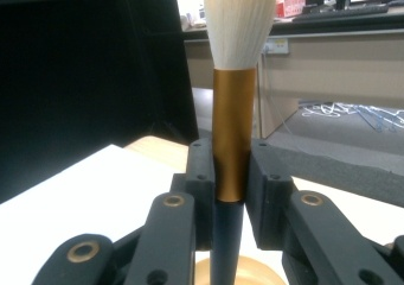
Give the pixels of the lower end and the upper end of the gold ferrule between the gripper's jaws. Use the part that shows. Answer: (228, 201) and (234, 69)
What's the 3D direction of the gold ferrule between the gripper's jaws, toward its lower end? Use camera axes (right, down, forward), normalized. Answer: (-0.01, 0.96, 0.28)
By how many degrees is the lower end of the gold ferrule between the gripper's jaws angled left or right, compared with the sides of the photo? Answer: left by 2 degrees
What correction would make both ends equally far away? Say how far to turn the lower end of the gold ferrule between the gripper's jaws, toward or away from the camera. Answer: turn it toward the camera by 15 degrees
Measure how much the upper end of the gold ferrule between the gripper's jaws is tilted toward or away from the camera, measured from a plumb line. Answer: away by 13 degrees
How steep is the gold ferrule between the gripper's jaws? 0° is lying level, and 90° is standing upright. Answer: 75 degrees
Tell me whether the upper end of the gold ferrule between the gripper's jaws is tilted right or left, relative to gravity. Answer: right
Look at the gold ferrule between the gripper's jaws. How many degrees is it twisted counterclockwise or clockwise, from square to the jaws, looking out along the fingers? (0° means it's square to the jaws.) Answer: 0 degrees
